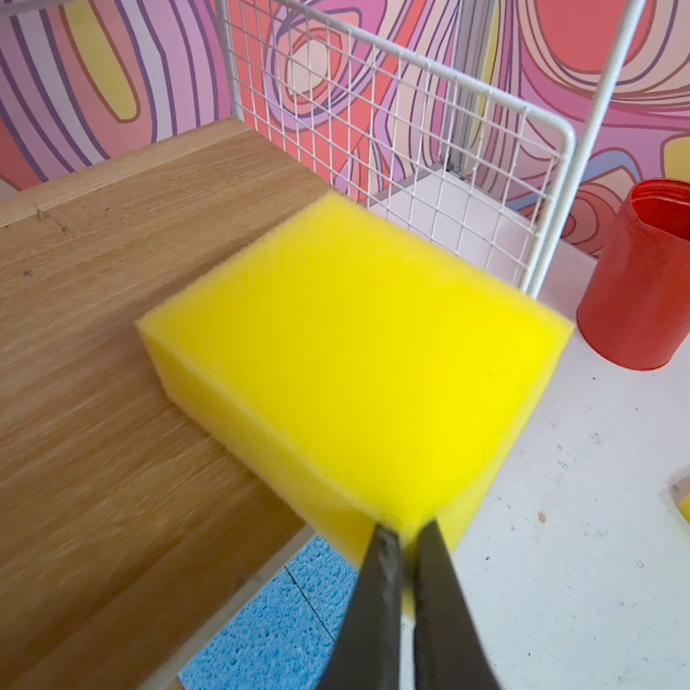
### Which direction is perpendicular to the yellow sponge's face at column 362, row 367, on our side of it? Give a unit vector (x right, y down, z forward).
(-0.04, -0.64, -0.76)

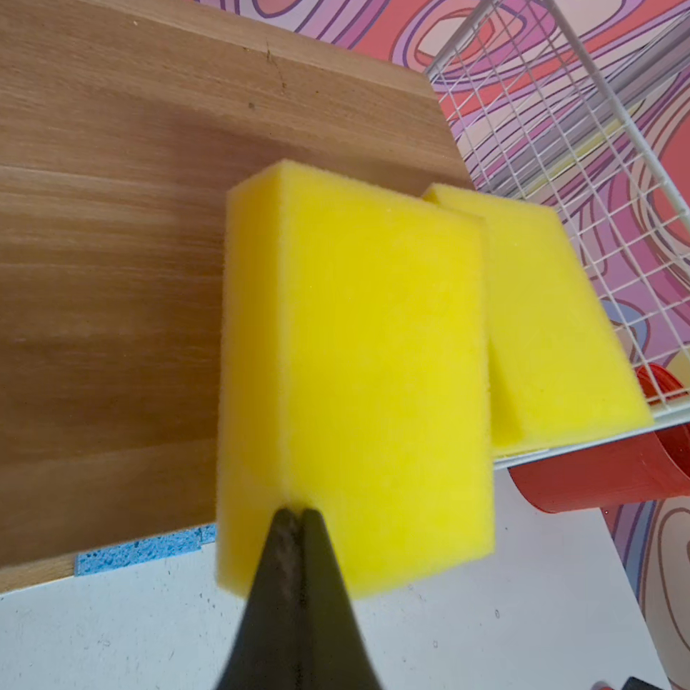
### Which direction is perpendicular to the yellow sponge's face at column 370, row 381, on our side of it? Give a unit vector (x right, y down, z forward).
(0.62, -0.02, -0.78)

